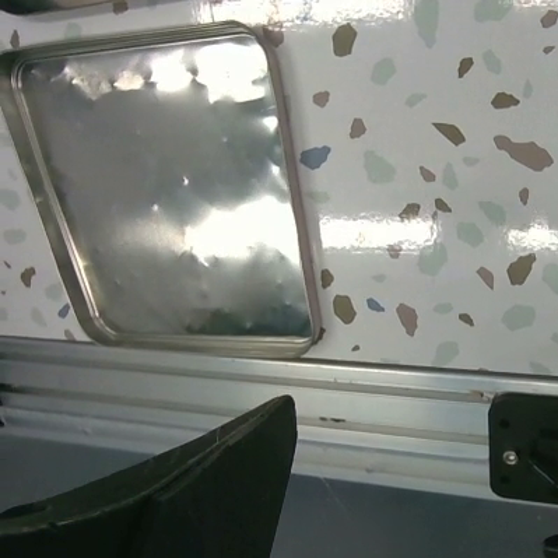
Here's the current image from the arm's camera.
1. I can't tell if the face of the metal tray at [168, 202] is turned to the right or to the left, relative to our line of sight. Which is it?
left
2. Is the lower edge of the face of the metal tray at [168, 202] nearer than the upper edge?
nope
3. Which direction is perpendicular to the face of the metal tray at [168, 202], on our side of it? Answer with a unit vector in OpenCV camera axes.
(-0.52, 0.30, -0.80)
